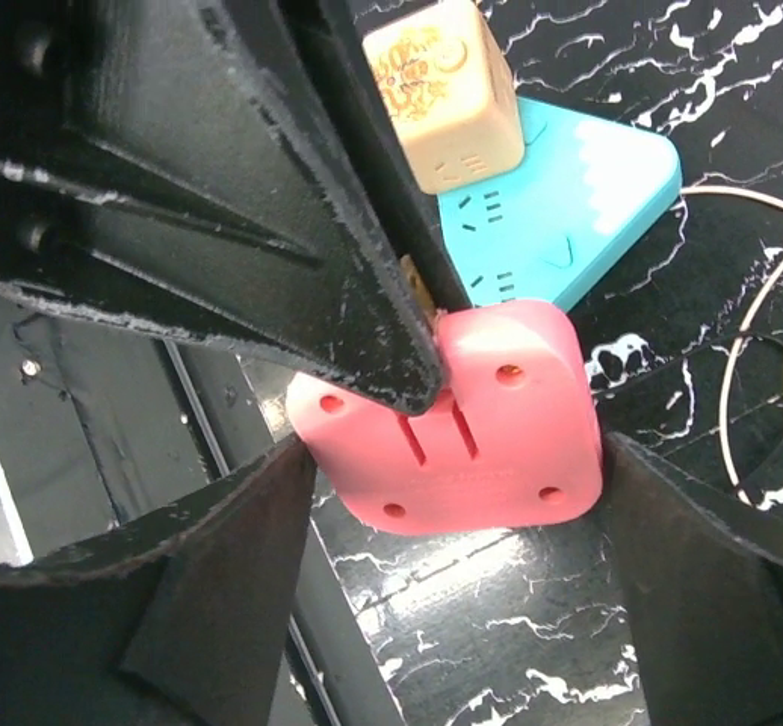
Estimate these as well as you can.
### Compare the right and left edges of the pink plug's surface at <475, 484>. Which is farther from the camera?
The left edge

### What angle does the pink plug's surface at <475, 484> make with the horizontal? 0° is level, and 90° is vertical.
45°

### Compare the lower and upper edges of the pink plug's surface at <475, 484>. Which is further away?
The lower edge

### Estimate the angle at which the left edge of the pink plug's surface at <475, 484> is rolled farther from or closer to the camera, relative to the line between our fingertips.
8° farther from the camera

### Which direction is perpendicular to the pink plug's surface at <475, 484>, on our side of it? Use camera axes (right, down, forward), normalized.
x=-0.22, y=0.61, z=-0.76

